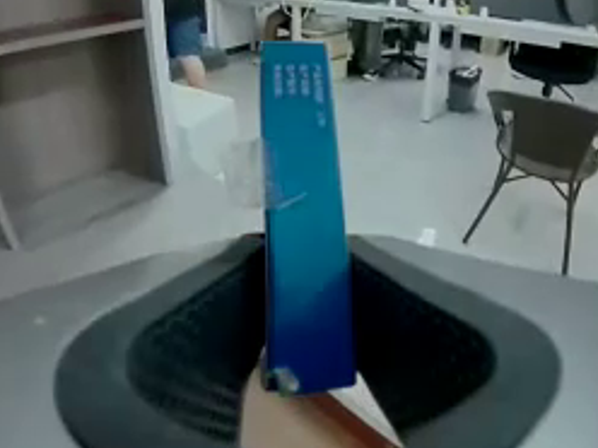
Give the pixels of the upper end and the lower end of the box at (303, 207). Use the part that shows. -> (296, 39) and (310, 393)
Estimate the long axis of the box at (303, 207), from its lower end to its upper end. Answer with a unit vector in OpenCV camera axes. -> x=-0.03, y=-1.00, z=0.07
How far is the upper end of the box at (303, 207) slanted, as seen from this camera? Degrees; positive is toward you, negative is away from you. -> -8
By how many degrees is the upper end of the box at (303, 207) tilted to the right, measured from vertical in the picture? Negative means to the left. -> -2
